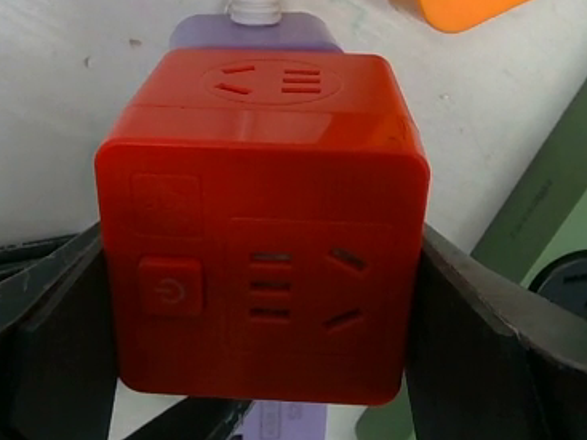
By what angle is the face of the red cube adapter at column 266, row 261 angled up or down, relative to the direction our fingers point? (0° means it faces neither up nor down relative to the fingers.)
up by 25 deg

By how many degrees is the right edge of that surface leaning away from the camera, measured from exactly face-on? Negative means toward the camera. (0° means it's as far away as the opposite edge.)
-4

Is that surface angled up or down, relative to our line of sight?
down

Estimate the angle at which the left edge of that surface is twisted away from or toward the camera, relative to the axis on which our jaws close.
away from the camera by 3 deg

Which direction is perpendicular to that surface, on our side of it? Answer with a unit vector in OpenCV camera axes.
[-0.02, 0.51, -0.86]

